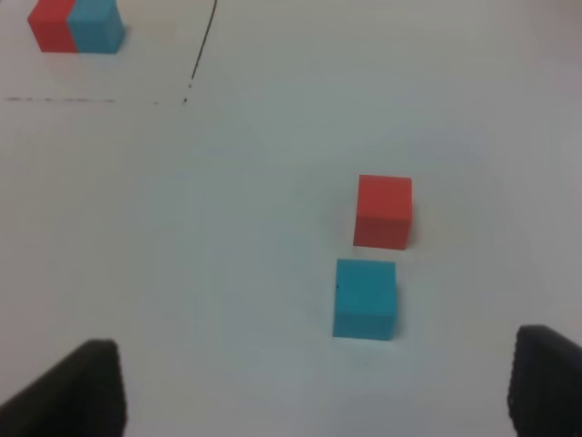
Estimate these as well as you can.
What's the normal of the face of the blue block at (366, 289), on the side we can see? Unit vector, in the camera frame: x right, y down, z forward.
x=-0.06, y=-0.59, z=-0.80

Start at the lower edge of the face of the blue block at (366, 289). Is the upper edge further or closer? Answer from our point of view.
Further

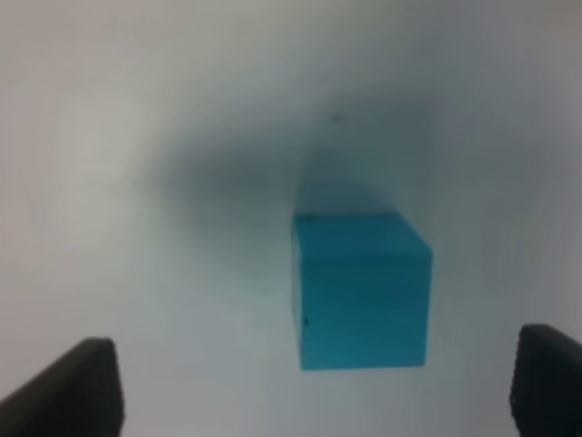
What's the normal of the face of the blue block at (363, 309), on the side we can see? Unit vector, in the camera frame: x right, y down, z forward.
x=0.05, y=0.16, z=-0.99

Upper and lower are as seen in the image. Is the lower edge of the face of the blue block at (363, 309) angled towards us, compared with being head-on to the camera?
No

